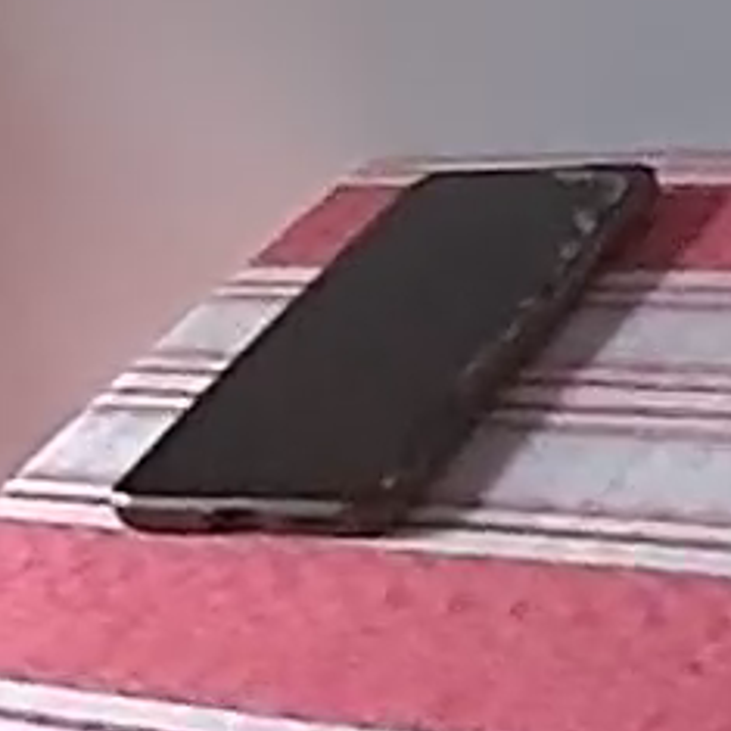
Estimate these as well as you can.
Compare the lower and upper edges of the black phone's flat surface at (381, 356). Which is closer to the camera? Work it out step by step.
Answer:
Normal (right, down, forward): x=-0.28, y=-0.86, z=-0.43
Result: lower
